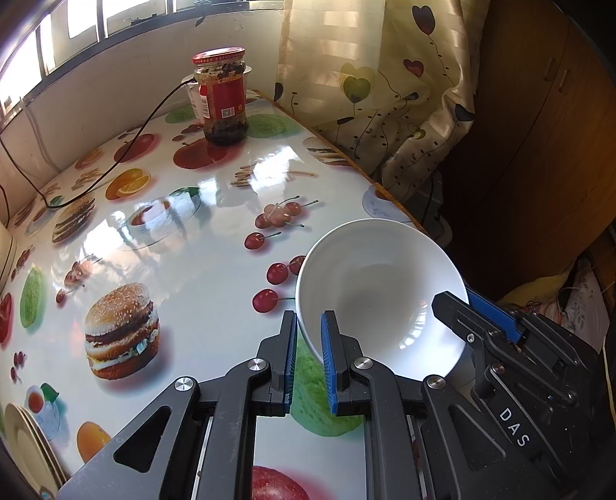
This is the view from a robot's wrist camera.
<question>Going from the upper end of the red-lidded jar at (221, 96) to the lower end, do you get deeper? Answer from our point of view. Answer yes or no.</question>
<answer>Yes</answer>
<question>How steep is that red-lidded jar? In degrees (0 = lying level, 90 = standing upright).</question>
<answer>88°</answer>
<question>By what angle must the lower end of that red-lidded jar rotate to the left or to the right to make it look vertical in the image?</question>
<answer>Turn it left by 5°</answer>
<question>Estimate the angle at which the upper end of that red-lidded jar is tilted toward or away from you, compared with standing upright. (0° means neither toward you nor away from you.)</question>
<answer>Away by 1°</answer>
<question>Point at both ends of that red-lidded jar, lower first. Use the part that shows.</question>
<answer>(227, 145) and (218, 48)</answer>
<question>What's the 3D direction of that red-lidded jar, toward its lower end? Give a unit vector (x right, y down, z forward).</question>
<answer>(-0.09, 0.56, 0.82)</answer>
